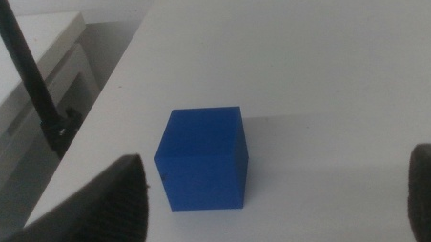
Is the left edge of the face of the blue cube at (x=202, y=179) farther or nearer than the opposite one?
farther
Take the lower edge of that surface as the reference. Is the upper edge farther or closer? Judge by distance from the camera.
closer
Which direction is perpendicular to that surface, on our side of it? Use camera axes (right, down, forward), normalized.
(-0.10, 0.67, -0.73)
